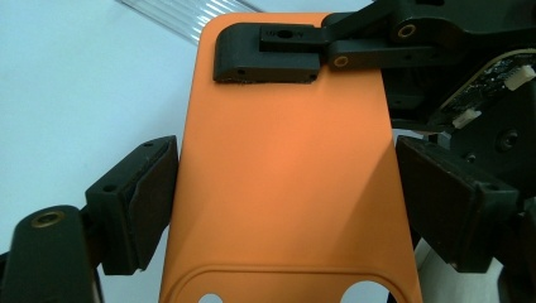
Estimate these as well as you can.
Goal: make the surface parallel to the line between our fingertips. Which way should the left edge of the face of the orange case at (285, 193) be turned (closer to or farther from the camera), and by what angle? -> turn it farther from the camera by 2°
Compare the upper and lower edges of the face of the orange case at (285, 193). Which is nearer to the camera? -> the lower edge
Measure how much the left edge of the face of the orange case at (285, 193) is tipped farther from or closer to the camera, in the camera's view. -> closer to the camera by 5°
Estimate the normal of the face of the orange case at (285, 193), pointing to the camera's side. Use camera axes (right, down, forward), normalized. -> (0.03, -0.35, -0.94)
